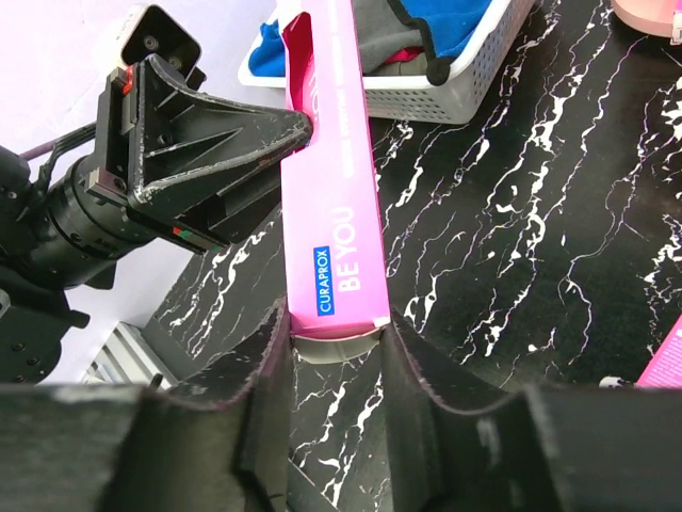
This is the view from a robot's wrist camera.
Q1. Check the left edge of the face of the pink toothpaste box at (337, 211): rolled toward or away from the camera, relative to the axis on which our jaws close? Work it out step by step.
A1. Normal (right, down, forward): (-0.24, -0.32, -0.92)
Line between the fingertips: (1.00, -0.01, -0.01)
Result: away

